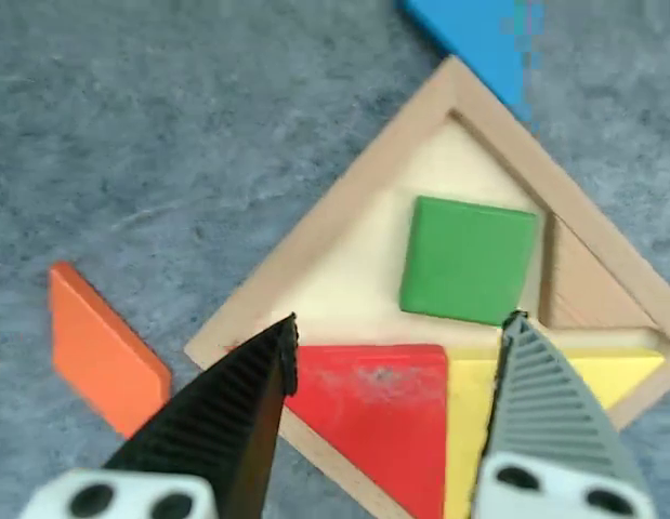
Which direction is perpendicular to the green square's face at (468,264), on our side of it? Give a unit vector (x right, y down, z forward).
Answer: (-0.03, 0.21, -0.98)
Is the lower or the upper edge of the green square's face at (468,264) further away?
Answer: the lower edge
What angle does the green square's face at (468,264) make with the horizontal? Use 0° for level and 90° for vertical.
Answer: 2 deg
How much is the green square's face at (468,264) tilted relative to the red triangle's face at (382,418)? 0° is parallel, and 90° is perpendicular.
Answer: 1 deg
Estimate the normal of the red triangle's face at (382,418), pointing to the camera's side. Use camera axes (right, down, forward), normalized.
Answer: (-0.01, 0.23, -0.97)
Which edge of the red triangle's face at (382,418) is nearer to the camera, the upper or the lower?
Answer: the upper edge
